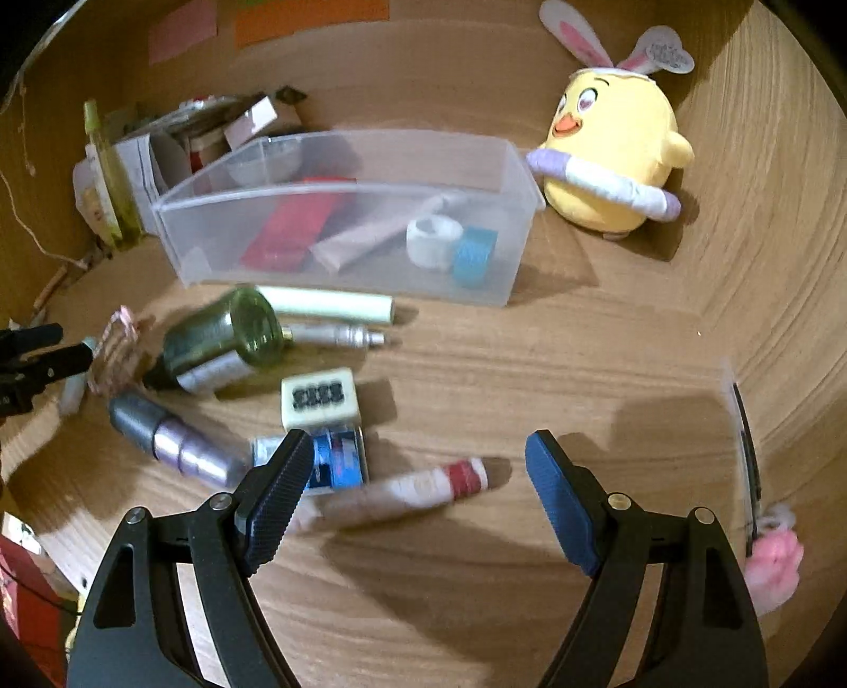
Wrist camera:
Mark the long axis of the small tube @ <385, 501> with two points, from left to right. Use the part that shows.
<283, 522> and <485, 471>

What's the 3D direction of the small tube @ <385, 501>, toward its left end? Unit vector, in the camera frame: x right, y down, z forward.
(-0.95, 0.22, -0.22)

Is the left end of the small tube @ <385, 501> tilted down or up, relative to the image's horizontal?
Down.

